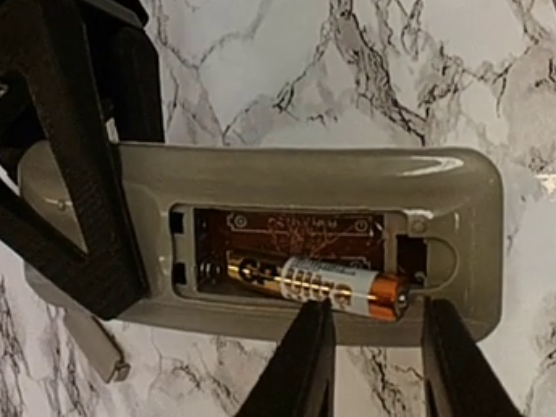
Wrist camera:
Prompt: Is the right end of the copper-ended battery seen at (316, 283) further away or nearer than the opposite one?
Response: Nearer.

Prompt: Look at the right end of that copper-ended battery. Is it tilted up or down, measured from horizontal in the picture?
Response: Down.

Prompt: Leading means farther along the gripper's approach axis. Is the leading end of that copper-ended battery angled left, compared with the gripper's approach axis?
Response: Yes.

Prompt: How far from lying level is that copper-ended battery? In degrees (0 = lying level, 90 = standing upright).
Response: 5 deg.

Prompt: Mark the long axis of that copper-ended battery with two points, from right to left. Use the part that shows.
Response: (408, 299) and (225, 262)

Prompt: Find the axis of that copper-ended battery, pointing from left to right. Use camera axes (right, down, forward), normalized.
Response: (0.89, 0.15, -0.44)

